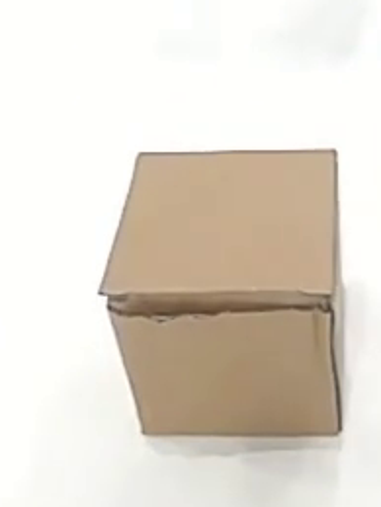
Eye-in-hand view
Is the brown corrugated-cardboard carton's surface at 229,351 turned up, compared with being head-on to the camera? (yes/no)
no
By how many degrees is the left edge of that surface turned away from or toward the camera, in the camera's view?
5° away
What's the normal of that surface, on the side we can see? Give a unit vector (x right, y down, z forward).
[-0.09, 0.72, -0.69]
